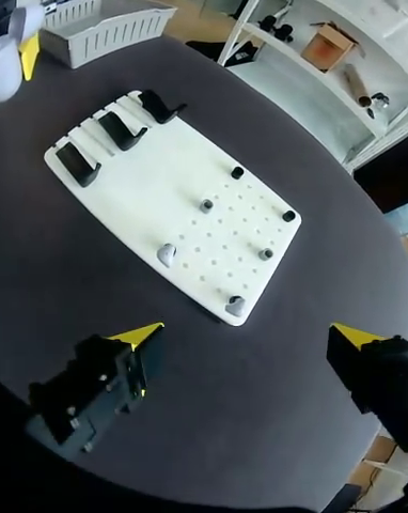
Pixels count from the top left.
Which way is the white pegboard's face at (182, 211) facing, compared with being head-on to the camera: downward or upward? Up
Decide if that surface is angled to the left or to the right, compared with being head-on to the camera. Right
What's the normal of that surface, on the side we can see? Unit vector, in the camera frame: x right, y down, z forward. (0.23, -0.21, -0.95)
